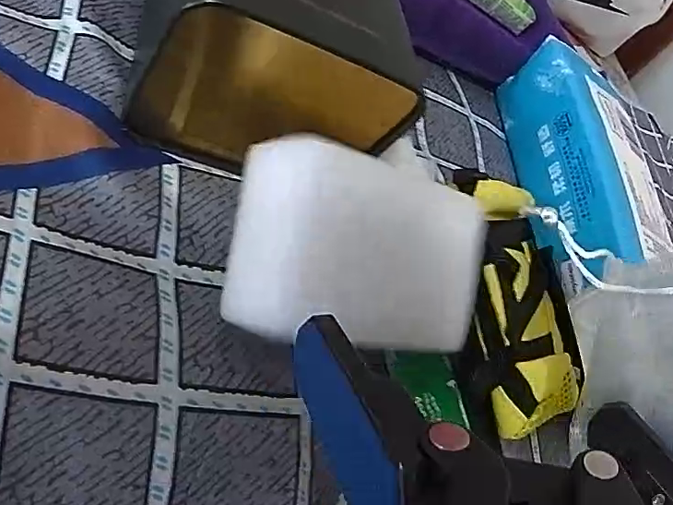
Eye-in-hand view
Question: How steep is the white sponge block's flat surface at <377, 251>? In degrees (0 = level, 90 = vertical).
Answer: 26°

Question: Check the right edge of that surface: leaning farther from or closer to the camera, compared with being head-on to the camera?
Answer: farther

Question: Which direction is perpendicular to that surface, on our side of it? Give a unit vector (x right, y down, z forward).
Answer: [0.54, 0.04, -0.84]

